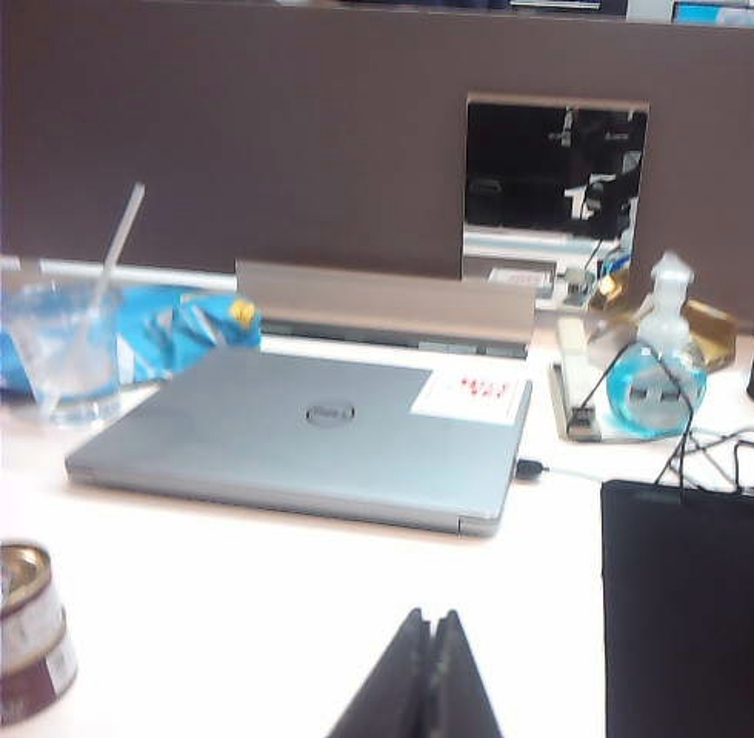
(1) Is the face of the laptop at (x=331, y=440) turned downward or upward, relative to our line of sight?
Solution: Upward.
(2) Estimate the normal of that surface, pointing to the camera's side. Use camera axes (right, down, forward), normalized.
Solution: (-0.02, -0.91, -0.42)
